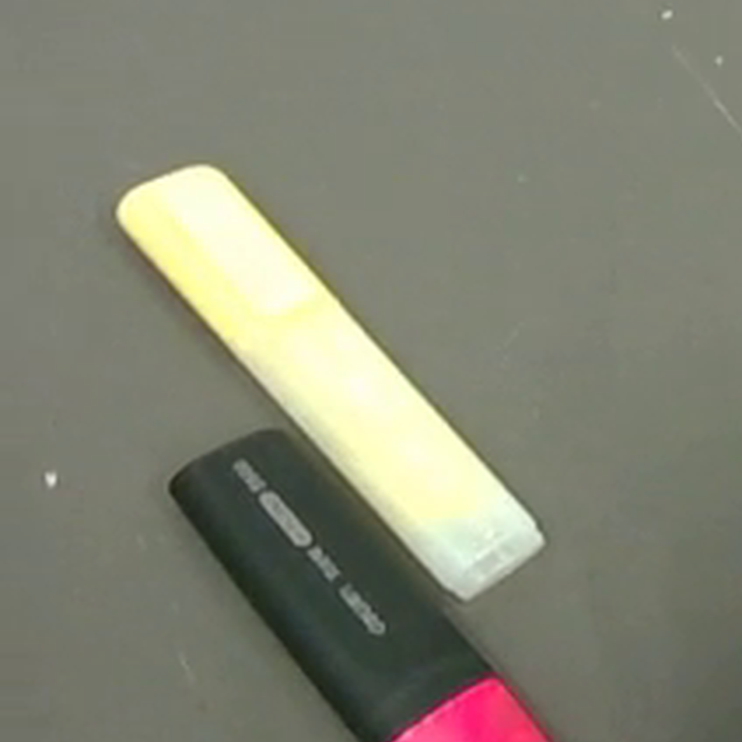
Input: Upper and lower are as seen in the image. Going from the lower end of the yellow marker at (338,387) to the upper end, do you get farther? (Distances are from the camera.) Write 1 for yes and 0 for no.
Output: 1
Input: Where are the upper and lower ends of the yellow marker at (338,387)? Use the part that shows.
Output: (153,178) and (505,575)
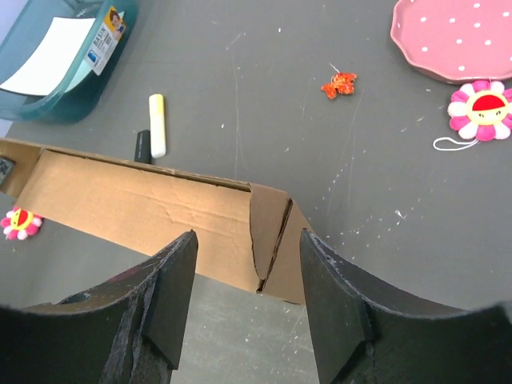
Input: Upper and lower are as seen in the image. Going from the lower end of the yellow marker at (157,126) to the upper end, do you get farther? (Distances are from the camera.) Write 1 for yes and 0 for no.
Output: 1
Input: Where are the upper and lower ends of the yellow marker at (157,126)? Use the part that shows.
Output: (156,93) and (158,157)
